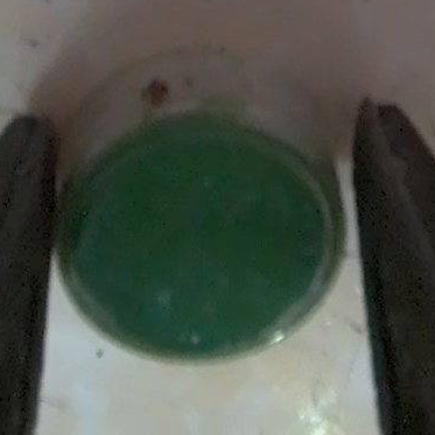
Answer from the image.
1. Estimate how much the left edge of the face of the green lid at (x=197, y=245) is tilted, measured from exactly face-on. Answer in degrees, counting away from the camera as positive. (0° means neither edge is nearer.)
-2
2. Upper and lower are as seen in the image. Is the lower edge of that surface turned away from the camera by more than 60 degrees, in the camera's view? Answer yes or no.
No
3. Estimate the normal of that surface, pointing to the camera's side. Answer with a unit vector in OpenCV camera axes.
(0.05, 0.67, -0.74)
